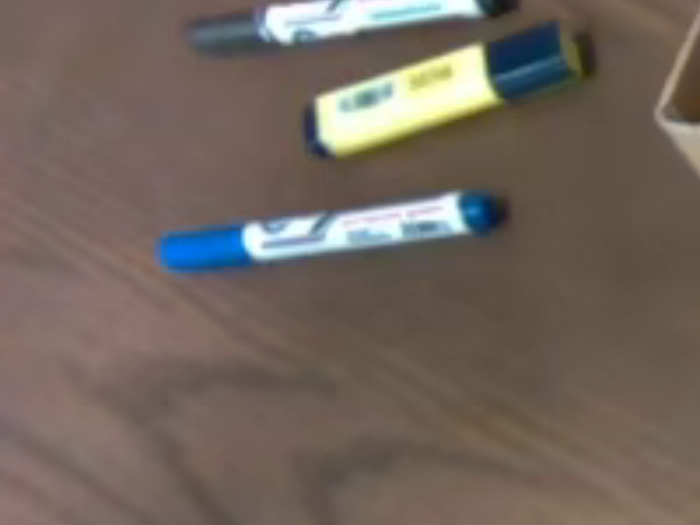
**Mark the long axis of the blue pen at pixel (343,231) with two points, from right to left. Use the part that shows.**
(506,209) and (158,256)

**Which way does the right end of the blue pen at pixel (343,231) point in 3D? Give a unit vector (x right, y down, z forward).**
[0.79, -0.18, -0.59]

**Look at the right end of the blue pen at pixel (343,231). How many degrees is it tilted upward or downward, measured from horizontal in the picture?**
8 degrees up.

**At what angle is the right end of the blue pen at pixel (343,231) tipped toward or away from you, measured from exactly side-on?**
36 degrees toward.

